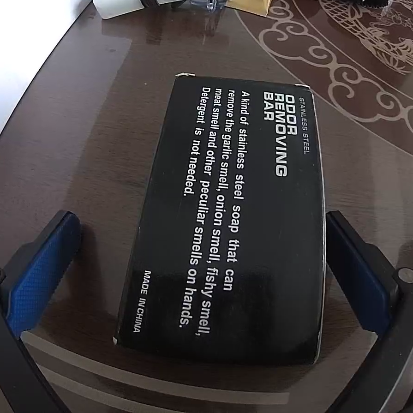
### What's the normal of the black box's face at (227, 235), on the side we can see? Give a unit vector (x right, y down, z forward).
[0.00, -0.29, -0.96]

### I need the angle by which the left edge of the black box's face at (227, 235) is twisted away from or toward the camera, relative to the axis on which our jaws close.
3 degrees away

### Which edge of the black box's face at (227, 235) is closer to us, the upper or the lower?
Lower

